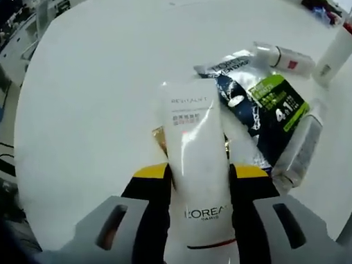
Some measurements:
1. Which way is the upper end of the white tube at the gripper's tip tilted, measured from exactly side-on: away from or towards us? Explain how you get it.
Ends: upper 186,81; lower 211,246
Axis, lower to upper (right, down, forward): x=-0.14, y=-0.99, z=-0.08
Result: towards us
